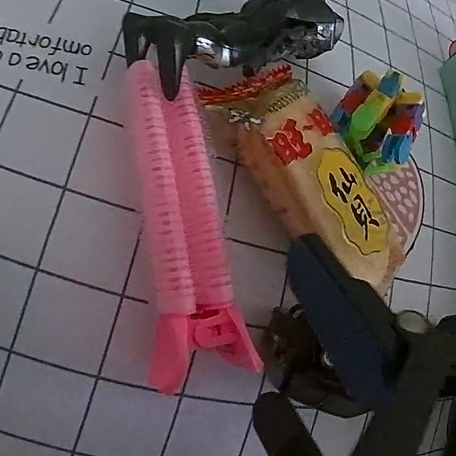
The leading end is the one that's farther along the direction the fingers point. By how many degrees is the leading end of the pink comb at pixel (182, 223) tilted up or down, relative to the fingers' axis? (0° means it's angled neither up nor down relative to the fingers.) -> 52 deg up
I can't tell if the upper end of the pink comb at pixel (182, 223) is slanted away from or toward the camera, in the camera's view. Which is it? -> away
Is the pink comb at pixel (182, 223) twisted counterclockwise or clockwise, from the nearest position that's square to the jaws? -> counterclockwise
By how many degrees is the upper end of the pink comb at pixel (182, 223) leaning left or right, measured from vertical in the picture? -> 8 deg left
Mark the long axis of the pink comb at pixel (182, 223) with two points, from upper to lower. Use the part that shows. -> (155, 57) and (203, 388)
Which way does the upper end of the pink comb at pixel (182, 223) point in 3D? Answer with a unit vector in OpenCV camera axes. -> [-0.17, -0.98, 0.11]
